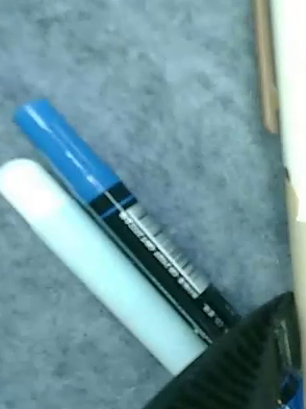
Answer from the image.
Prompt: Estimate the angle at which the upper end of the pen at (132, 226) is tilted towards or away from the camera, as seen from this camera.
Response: 4° towards

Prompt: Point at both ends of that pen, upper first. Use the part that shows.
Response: (25, 104) and (225, 331)

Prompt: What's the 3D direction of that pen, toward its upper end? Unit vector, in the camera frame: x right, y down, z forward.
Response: (-0.62, -0.79, -0.06)

